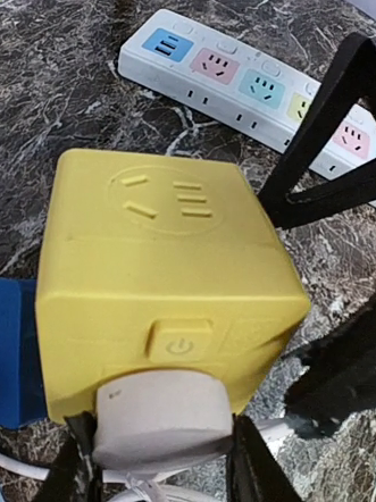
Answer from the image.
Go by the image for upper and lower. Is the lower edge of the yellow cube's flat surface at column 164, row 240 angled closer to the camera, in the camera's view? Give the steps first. Normal (right, down, forward): [0.21, -0.73, -0.65]
Result: Yes
